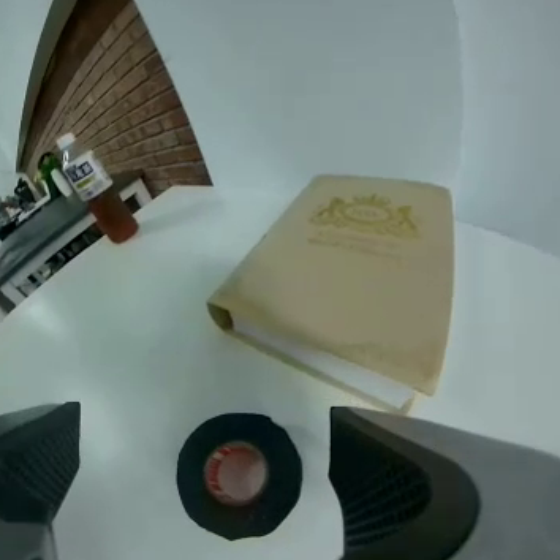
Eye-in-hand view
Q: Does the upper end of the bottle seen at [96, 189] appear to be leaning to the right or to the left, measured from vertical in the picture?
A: Left
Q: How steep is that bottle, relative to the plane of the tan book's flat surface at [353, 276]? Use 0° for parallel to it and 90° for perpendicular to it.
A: 87 degrees
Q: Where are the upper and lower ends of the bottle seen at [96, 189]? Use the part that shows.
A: [62, 136] and [128, 239]
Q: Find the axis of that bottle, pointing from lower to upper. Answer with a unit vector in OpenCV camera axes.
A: (-0.16, -0.71, -0.69)
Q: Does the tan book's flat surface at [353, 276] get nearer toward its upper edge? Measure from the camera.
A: No
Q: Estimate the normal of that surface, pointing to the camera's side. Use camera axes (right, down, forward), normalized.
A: (-0.15, -0.67, -0.73)
